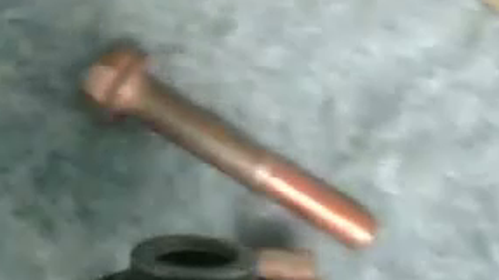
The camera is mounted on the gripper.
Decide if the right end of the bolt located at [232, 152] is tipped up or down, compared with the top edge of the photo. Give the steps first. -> Ends: right [374, 238]; left [90, 67]
Result: down
